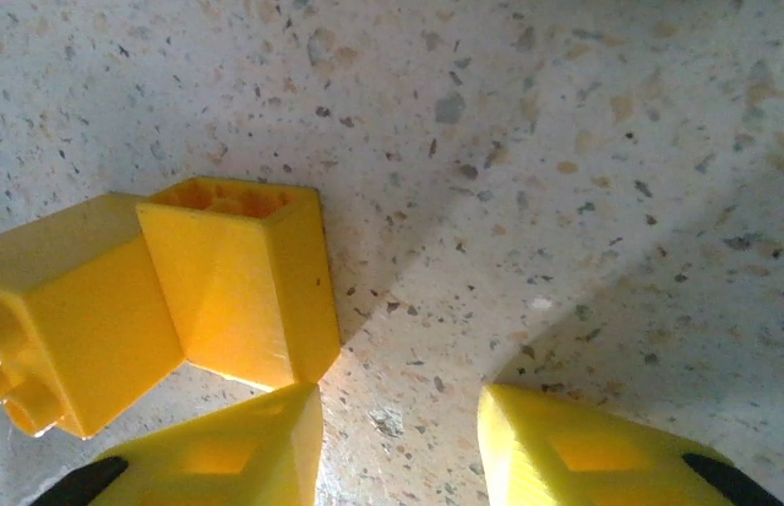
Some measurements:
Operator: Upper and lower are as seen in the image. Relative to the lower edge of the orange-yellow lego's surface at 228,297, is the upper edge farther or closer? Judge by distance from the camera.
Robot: Closer.
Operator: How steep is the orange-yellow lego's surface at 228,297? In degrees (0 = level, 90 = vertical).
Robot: 1 deg.
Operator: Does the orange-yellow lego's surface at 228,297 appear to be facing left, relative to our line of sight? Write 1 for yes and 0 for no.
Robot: 1
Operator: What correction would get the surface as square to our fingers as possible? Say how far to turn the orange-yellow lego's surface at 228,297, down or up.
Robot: 0 deg.
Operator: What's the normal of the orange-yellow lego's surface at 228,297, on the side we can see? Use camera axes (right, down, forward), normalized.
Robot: x=-0.42, y=0.45, z=-0.79
